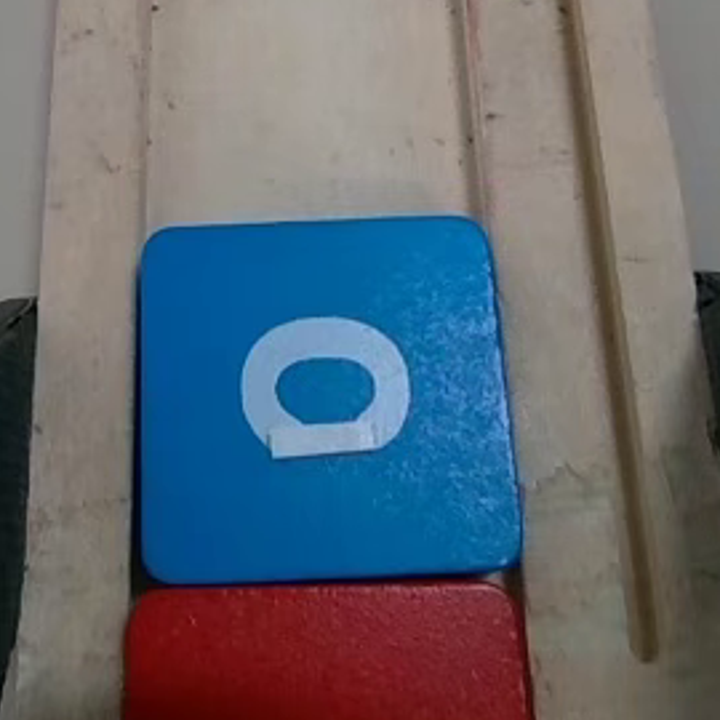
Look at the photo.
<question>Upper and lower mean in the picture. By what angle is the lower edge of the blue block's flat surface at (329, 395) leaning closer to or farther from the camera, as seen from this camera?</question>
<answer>15° closer</answer>
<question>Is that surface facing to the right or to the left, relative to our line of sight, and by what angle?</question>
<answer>4° right</answer>
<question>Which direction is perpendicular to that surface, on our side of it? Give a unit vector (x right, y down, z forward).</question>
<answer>(0.10, -0.29, -0.95)</answer>
